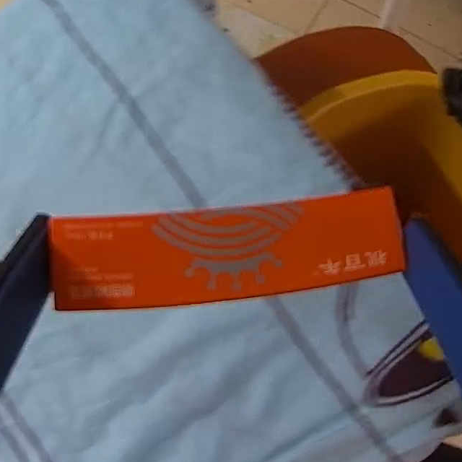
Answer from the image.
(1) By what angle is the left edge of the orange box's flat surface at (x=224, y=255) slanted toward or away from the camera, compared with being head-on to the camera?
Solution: 4 deg toward the camera
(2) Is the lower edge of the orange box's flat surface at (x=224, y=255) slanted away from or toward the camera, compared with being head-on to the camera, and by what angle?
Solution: 6 deg toward the camera
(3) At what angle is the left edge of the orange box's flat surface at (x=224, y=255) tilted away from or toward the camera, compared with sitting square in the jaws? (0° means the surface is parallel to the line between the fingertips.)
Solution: 4 deg toward the camera
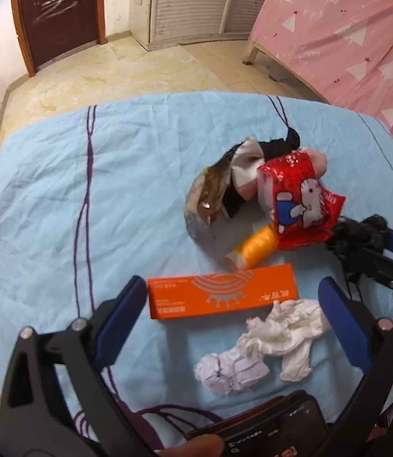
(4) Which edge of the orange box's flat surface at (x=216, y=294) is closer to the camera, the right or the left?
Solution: the left edge
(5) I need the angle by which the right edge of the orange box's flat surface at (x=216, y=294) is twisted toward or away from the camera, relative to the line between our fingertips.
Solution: 12 deg away from the camera
